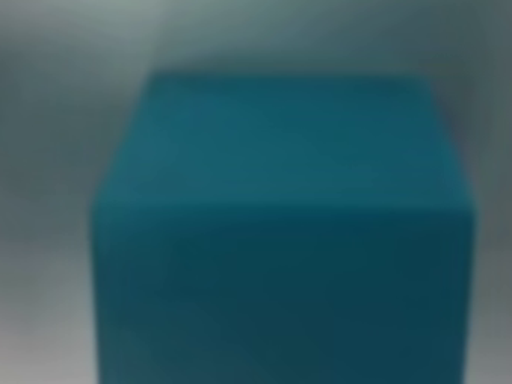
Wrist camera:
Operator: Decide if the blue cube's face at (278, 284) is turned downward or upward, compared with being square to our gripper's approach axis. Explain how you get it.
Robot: Normal (right, down, forward): (0.02, 0.36, -0.93)
Fingers: (-0.05, -0.55, 0.84)
Result: up
